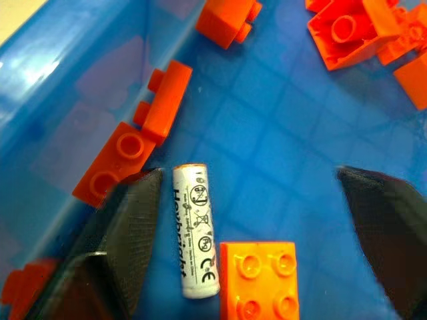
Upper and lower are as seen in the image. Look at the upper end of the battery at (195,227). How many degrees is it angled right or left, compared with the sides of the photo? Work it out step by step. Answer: Ends: upper (189,163); lower (201,298)
Result: 5 degrees left.
